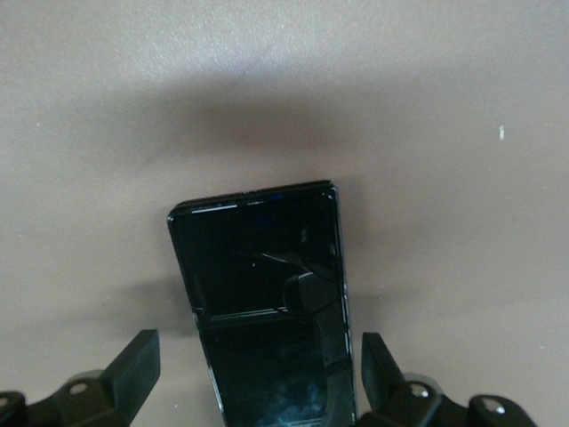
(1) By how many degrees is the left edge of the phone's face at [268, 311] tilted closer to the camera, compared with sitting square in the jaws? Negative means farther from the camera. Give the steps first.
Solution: Normal (right, down, forward): [0.04, 0.36, -0.93]
Line between the fingertips: [1.00, -0.01, 0.00]
Result: 2
